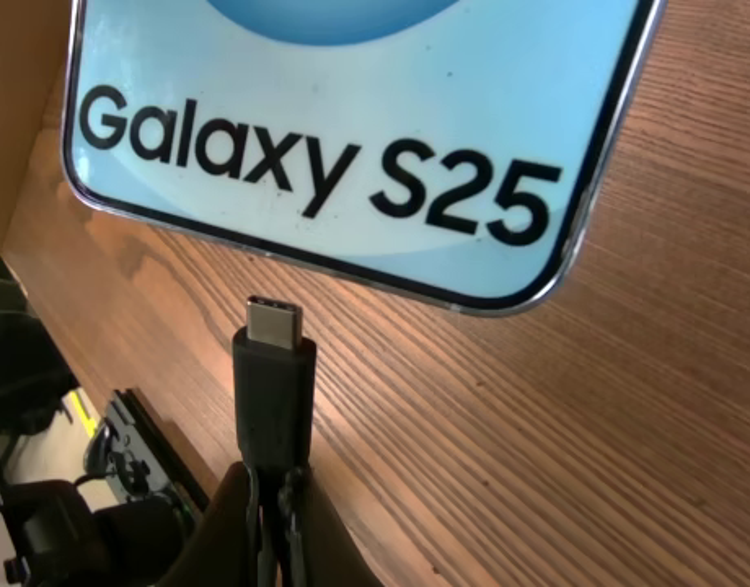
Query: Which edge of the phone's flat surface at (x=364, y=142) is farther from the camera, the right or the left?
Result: The left edge
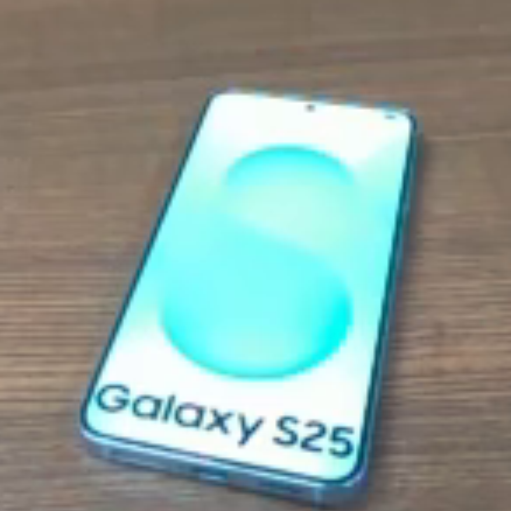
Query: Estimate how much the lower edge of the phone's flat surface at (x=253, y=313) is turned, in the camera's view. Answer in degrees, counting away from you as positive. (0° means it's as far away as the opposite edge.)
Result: -44
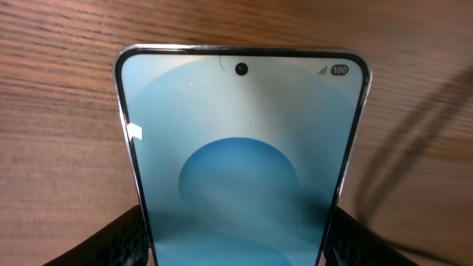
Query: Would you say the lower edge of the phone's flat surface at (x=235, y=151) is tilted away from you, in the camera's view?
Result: Yes
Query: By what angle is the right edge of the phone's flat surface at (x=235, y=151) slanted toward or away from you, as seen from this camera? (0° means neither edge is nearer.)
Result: 1° away from me
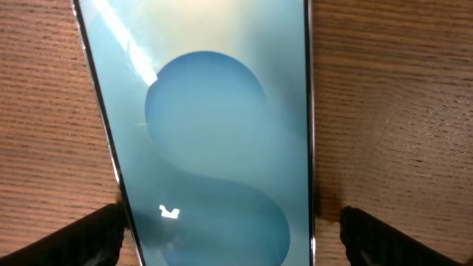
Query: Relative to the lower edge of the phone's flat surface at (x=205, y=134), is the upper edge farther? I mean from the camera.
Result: No
